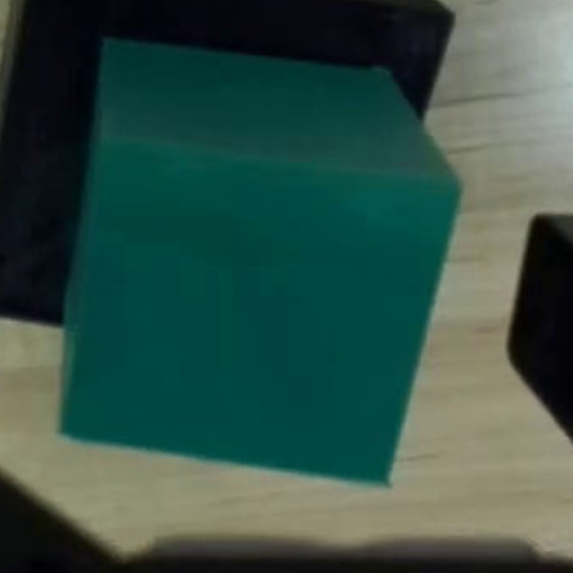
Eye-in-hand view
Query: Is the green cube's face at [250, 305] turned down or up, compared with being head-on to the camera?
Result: Down.
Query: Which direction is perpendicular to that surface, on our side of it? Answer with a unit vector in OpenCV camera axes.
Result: [0.12, 0.45, -0.89]
